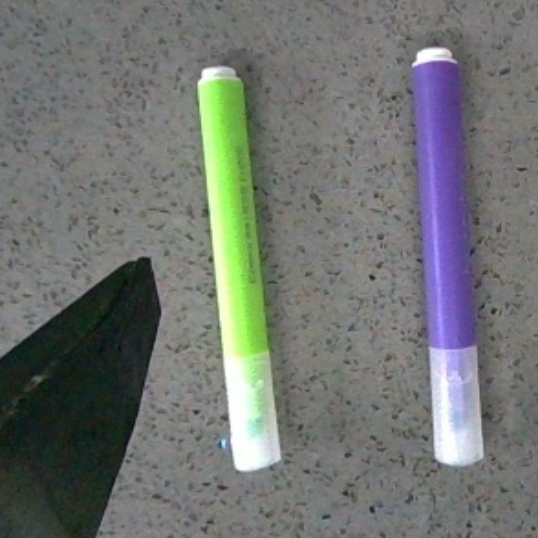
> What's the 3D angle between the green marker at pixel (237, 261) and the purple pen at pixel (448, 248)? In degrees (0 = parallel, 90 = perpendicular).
4 degrees
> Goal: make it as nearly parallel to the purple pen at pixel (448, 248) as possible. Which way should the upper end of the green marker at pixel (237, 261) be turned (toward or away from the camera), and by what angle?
Turn it 1 degree toward the camera
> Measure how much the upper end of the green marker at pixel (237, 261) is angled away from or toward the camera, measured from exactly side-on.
0 degrees
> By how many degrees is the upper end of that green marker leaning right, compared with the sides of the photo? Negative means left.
-5
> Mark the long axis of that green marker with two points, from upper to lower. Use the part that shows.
(220, 67) and (256, 469)
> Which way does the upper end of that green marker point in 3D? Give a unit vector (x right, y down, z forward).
(-0.11, -0.99, -0.01)
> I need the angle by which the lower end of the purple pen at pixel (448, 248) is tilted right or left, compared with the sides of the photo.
4 degrees right
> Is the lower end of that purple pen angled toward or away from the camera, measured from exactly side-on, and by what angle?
1 degree away from the camera
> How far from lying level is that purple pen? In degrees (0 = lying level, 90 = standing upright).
1 degree
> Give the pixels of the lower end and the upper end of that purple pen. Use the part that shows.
(461, 465) and (435, 47)
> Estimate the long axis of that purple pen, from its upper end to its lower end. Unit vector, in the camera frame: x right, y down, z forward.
(0.04, 1.00, 0.03)
